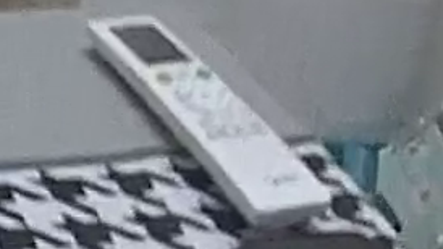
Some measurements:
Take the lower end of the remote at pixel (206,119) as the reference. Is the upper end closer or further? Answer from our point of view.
further
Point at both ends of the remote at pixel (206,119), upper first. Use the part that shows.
(98,11) and (307,233)
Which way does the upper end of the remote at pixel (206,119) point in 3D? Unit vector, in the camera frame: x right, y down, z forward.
[-0.53, -0.49, 0.69]
